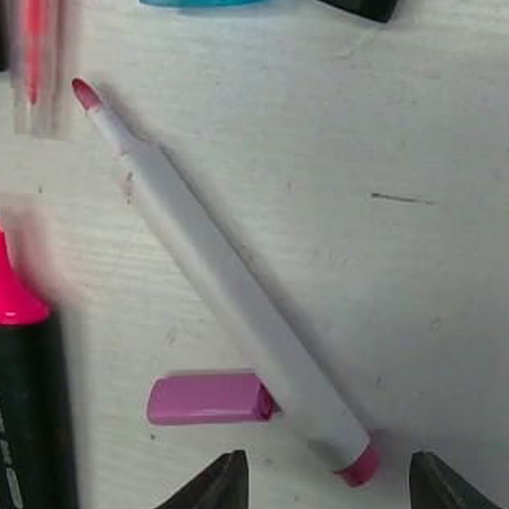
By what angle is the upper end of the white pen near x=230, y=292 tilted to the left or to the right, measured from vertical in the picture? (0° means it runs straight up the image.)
left by 35°

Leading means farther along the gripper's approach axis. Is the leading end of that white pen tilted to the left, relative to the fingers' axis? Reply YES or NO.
YES

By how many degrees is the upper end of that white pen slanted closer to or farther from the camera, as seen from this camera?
farther by 5°

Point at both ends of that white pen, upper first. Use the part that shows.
x=80, y=77 and x=364, y=483

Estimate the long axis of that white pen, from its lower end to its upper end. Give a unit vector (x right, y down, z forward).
(-0.56, -0.82, 0.11)

